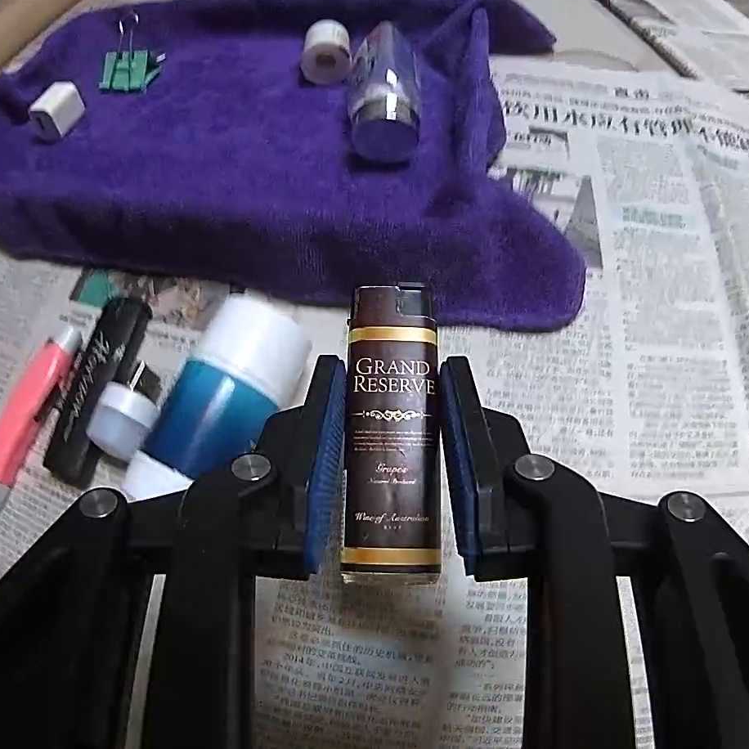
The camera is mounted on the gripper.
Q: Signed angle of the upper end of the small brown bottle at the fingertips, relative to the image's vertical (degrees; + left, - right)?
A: 1
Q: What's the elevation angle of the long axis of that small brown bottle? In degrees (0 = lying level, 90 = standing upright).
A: 5°.
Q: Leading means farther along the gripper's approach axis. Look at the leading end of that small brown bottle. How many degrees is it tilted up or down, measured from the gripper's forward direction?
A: Up by 41°.
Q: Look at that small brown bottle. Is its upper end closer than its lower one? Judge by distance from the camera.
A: No.
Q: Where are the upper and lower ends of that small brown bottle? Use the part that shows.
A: (386, 284) and (392, 584)
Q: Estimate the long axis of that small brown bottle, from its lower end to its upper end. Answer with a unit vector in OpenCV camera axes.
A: [-0.01, -0.94, 0.33]
